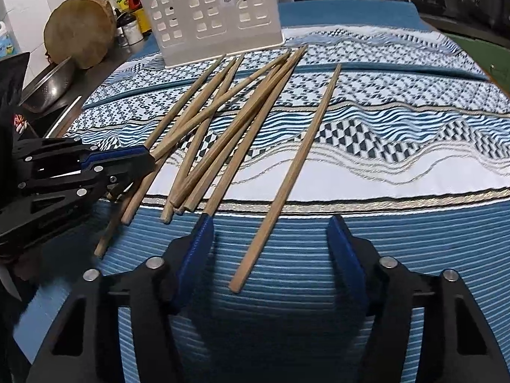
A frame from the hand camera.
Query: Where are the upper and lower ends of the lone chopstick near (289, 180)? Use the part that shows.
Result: (340, 65) and (233, 292)
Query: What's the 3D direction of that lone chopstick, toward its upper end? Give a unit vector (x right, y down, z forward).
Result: x=0.45, y=-0.81, z=0.39
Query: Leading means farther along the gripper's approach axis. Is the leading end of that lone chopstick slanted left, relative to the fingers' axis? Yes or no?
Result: No.
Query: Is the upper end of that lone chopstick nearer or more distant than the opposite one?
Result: More distant.
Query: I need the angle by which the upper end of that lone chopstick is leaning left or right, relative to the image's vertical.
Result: Right by 25°.
